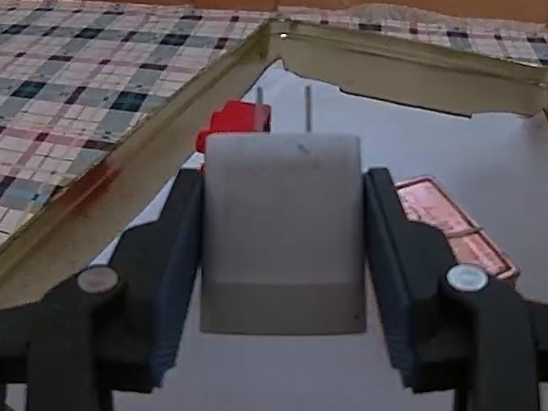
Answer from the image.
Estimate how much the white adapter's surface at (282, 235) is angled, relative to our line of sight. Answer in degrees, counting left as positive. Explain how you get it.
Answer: Normal (right, down, forward): [-0.04, -0.17, -0.98]
Result: 1
